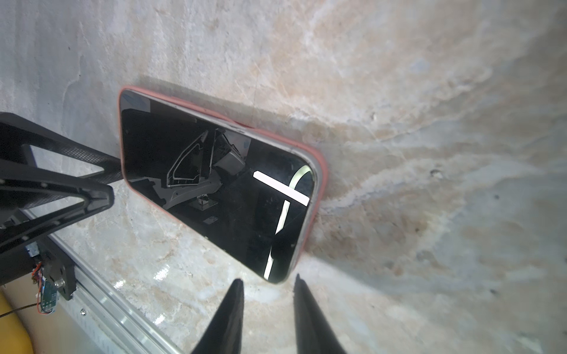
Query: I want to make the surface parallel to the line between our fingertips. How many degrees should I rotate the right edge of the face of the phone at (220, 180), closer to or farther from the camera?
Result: turn it 27° farther from the camera
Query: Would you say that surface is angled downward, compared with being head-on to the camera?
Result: yes
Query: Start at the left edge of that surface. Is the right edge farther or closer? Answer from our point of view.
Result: closer
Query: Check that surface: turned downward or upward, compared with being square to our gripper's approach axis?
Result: up
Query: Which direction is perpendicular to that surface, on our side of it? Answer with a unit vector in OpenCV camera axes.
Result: [-0.37, 0.23, -0.90]
